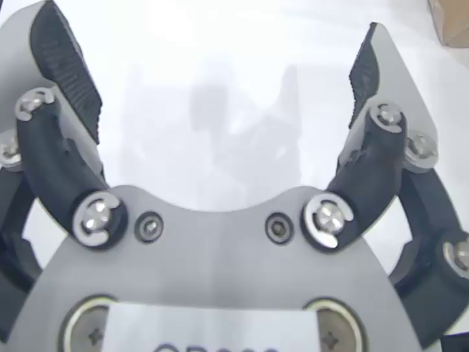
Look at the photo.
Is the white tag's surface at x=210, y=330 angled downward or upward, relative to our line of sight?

up

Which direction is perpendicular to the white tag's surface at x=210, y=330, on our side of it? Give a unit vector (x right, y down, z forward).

[0.03, -0.47, -0.88]

